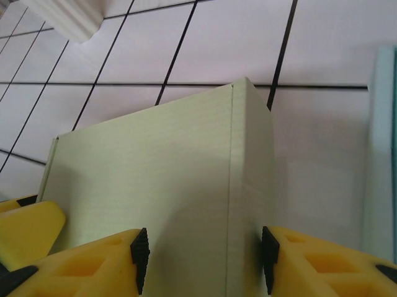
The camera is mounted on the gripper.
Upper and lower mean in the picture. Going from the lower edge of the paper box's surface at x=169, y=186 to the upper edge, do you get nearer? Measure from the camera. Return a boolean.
False

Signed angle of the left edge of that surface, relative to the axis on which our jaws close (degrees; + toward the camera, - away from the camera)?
-31

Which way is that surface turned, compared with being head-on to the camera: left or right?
Left

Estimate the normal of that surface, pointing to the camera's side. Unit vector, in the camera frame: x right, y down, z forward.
[-0.54, -0.31, -0.78]

